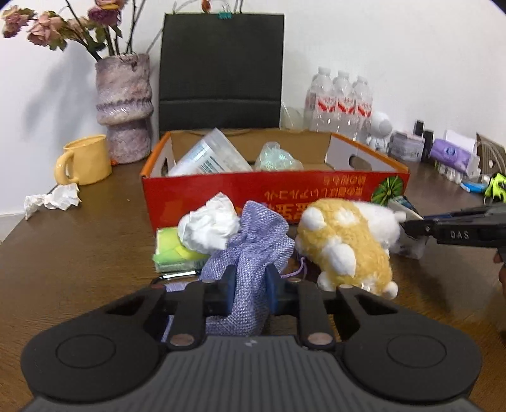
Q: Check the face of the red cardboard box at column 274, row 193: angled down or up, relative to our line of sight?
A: Down
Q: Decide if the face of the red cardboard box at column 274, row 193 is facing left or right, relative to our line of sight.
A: Right
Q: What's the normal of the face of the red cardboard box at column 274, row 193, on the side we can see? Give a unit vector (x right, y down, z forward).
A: (0.21, 0.52, -0.83)
